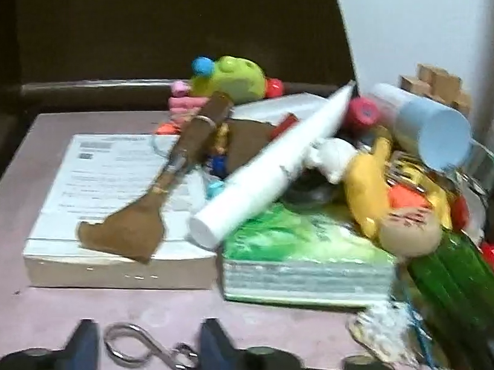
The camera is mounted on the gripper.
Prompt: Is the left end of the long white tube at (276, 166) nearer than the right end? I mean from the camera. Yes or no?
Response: Yes

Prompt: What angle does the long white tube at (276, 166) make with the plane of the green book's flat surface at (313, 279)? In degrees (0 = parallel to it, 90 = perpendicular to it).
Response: 49°

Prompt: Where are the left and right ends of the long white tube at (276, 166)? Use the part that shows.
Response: (195, 243) and (355, 87)

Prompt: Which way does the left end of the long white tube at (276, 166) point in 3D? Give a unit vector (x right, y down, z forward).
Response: (-0.60, 0.56, -0.58)

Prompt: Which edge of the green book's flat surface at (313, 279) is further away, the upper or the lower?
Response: Lower

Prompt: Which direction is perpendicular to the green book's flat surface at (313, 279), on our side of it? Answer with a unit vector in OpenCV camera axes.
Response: (-0.05, 0.32, -0.95)

